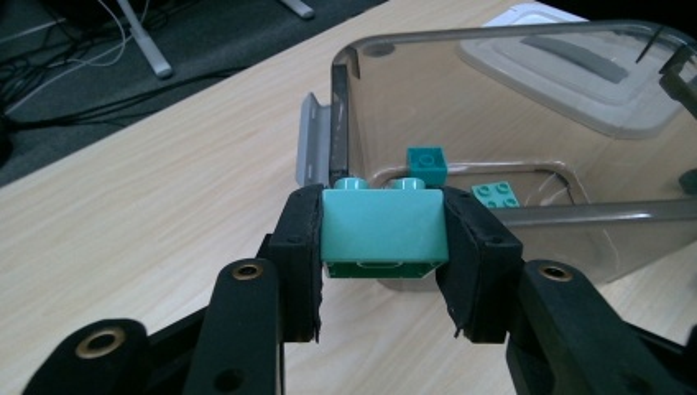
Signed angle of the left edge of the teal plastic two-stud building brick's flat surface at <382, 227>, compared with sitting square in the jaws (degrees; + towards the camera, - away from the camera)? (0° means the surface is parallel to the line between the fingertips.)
-1
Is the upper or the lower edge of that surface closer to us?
the lower edge
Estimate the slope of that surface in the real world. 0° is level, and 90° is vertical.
18°
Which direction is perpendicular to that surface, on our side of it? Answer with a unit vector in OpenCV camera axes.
[-0.02, -0.32, -0.95]
